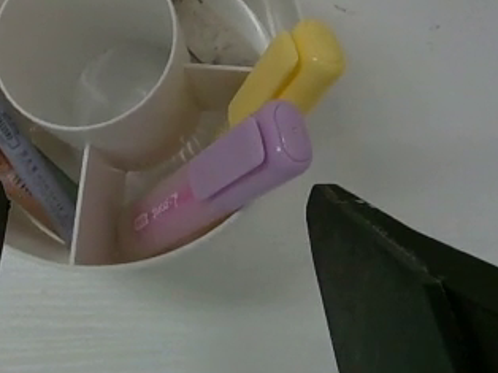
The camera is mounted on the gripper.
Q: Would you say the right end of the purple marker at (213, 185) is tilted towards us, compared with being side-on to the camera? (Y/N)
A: Y
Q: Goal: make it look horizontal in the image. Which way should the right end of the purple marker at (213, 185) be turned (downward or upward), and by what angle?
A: turn it 35 degrees down
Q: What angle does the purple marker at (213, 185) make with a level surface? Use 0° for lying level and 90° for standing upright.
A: 47 degrees
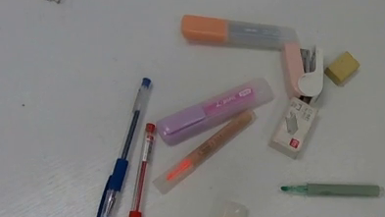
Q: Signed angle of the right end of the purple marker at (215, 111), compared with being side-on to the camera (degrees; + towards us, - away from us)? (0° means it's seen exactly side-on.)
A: -16
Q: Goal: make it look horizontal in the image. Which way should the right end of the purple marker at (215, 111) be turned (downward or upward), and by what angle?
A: turn it 25 degrees down
